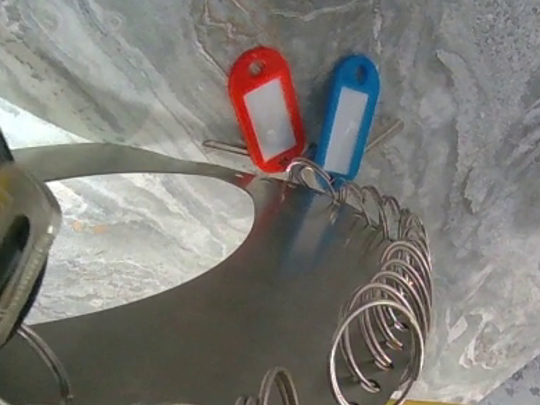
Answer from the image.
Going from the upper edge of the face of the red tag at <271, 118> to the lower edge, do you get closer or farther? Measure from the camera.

farther

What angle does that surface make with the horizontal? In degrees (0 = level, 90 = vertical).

2°

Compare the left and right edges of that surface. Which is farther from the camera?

right

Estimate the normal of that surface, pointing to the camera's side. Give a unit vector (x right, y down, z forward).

x=0.44, y=0.57, z=-0.69

